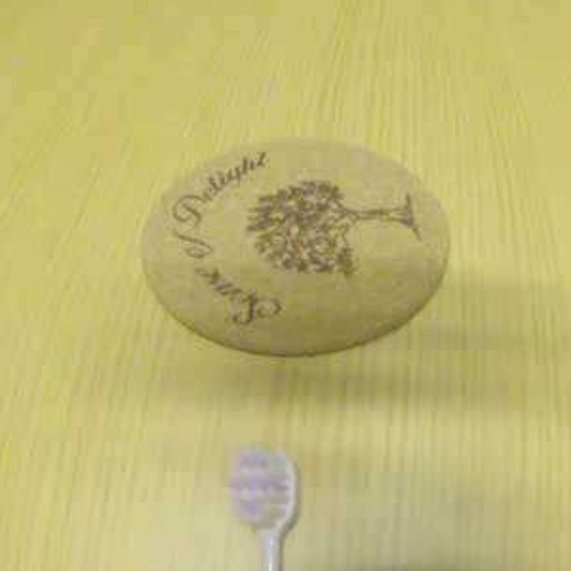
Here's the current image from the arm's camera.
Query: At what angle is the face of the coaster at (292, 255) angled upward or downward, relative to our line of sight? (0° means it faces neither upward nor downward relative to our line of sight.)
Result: 37° upward
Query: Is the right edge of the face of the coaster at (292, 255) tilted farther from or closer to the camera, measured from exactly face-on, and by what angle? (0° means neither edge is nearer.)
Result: 7° closer to the camera
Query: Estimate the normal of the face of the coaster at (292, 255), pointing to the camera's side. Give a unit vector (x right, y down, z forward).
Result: x=-0.10, y=-0.56, z=-0.82
